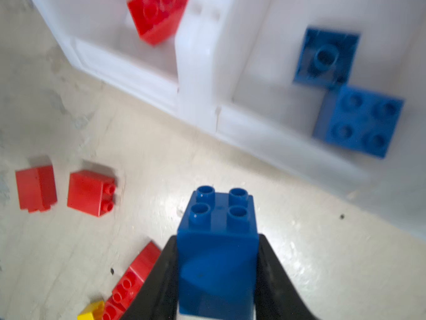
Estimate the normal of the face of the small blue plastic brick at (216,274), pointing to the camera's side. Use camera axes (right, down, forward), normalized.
[-0.08, 0.25, -0.97]
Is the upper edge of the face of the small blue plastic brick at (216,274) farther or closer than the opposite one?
Closer
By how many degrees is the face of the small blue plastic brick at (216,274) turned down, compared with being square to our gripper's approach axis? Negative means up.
-20
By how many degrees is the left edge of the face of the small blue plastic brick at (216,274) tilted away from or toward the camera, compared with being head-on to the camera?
Away from the camera by 5 degrees
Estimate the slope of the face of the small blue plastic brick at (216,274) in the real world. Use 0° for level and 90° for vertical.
12 degrees
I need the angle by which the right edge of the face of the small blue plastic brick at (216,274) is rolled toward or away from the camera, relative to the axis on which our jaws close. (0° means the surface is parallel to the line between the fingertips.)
Toward the camera by 4 degrees
